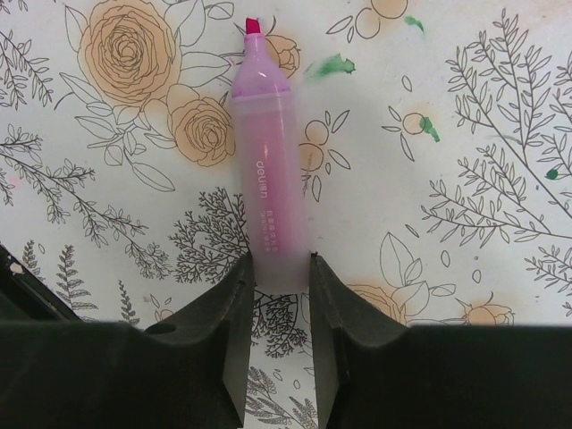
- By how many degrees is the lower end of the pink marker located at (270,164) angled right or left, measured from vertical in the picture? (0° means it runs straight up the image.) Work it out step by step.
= Ends: lower (285,294); upper (253,18)
Result: Right by 6°.
